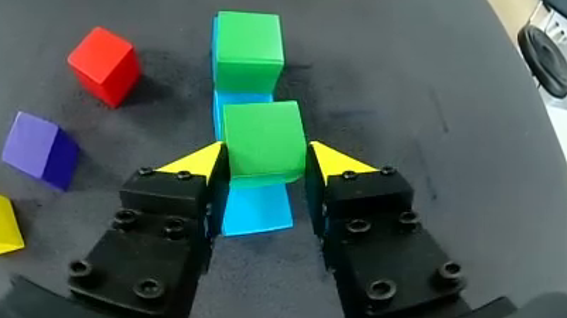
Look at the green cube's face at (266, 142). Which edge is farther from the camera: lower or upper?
Upper
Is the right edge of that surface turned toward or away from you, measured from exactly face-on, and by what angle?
Away by 9°
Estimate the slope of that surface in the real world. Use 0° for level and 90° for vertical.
9°
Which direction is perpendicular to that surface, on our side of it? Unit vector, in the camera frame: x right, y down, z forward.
[0.20, -0.13, -0.97]
